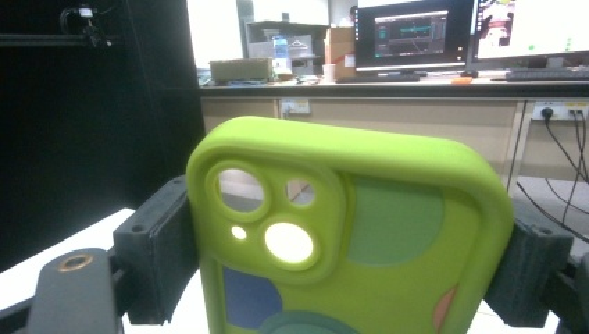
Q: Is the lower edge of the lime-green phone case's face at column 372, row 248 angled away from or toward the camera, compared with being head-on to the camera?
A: away from the camera
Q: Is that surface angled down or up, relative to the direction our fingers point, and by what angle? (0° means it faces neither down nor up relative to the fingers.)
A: down by 2°
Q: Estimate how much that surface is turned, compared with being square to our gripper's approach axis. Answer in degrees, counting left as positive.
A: 11
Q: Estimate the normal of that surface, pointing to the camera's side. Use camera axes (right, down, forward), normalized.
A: x=-0.19, y=0.33, z=-0.92
